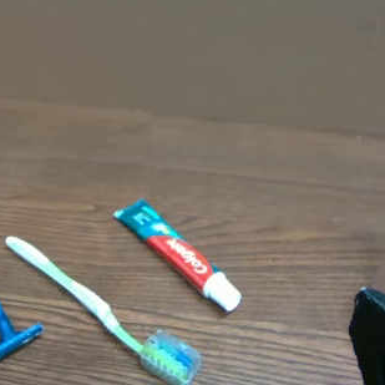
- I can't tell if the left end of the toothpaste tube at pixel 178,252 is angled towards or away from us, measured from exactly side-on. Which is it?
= Away
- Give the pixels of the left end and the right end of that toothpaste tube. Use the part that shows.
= 123,202 and 236,306
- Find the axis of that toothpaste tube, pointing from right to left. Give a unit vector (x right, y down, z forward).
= [-0.63, -0.45, 0.64]
